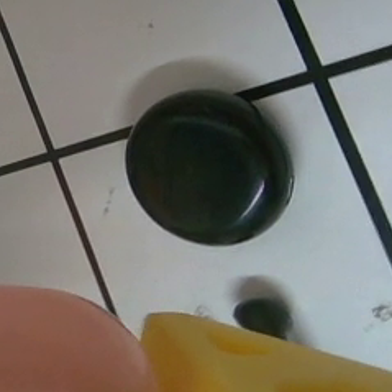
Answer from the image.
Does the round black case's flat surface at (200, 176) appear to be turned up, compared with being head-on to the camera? Nope
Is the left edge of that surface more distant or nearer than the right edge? More distant
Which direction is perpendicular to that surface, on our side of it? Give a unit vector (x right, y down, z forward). (-0.39, 0.27, -0.88)
